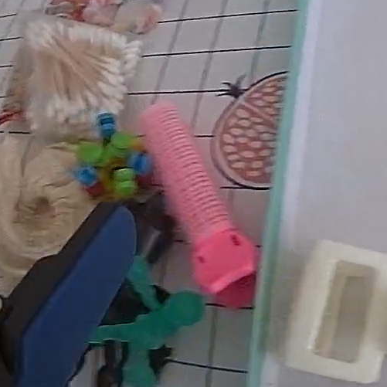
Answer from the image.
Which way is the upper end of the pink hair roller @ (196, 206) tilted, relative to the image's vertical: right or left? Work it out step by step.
Ends: upper (154, 103); lower (244, 307)
Result: left
